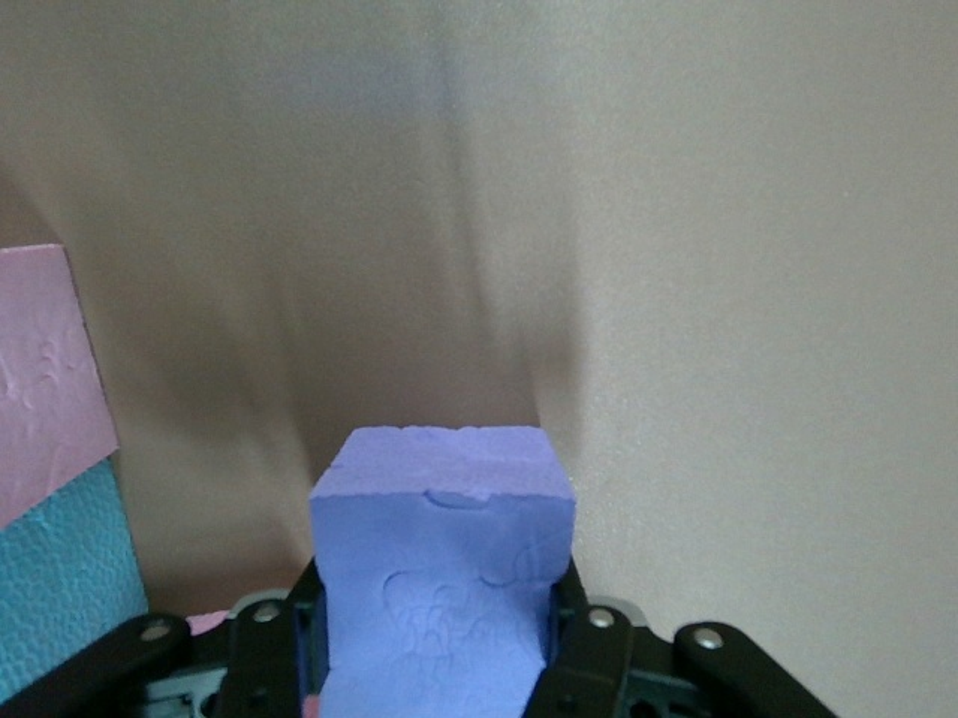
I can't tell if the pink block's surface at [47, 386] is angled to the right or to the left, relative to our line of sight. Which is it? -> to the right
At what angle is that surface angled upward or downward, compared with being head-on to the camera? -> 9 degrees upward
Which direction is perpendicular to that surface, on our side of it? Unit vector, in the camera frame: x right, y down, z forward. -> x=0.99, y=-0.11, z=-0.02
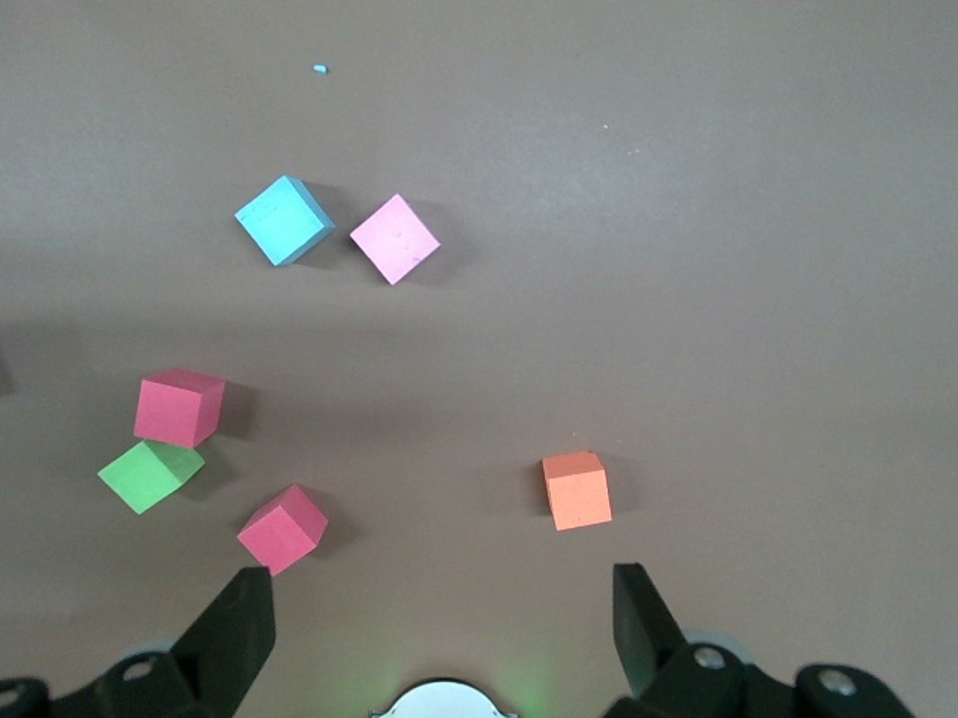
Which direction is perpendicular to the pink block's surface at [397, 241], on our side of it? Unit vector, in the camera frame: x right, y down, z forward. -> x=0.00, y=0.20, z=-0.98
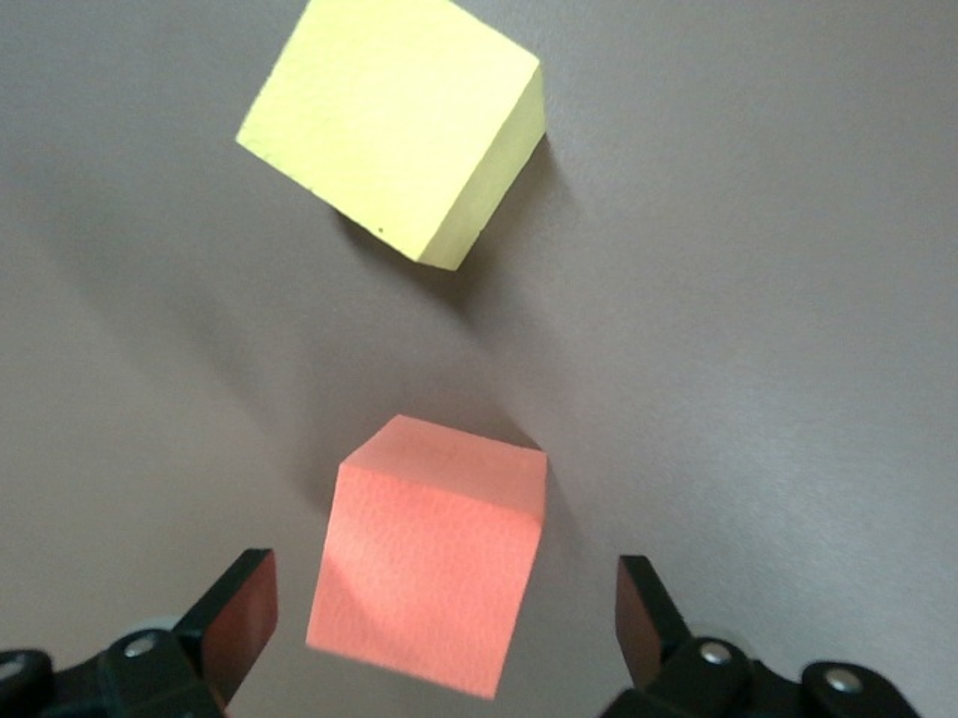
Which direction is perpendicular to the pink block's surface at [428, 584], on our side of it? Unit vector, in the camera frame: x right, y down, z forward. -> x=-0.10, y=0.12, z=-0.99
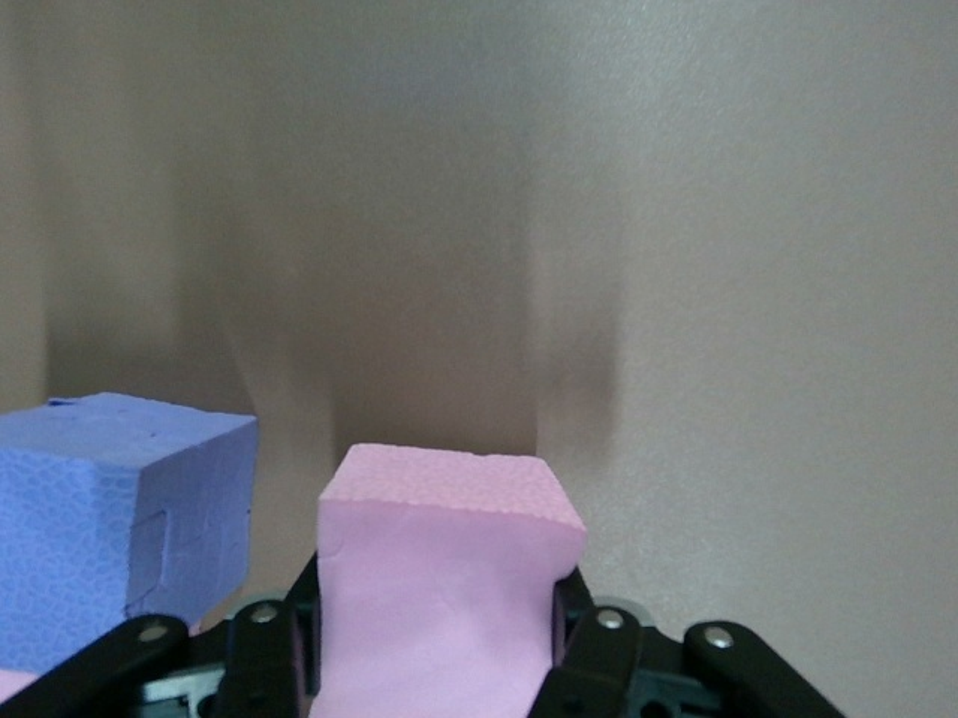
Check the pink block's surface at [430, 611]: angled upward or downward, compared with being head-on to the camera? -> downward
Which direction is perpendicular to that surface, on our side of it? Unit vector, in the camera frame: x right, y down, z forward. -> x=0.07, y=0.10, z=-0.99
